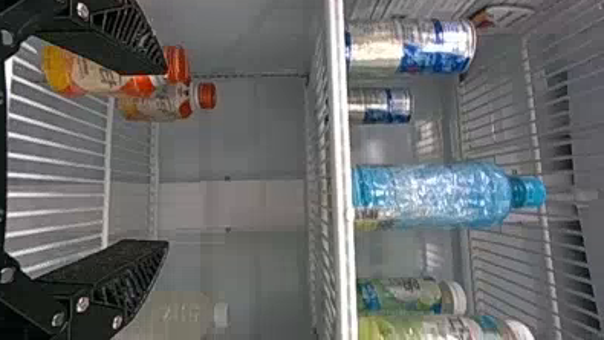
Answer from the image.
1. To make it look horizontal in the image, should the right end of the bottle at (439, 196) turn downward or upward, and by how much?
Turn it downward by 1°.
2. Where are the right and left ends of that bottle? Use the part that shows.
(545, 195) and (352, 197)
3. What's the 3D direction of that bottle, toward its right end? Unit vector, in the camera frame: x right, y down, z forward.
[1.00, -0.01, 0.06]
